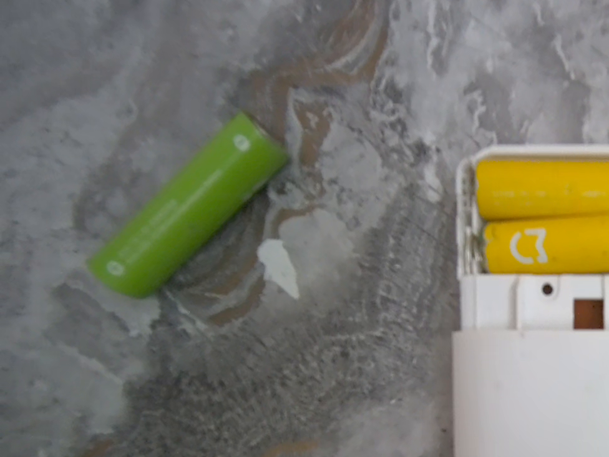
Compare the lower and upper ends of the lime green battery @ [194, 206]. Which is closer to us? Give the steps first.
Ends: lower [113, 290]; upper [267, 130]
Axis, upper to lower (right, down, forward): [-0.66, 0.70, 0.26]
Result: Upper

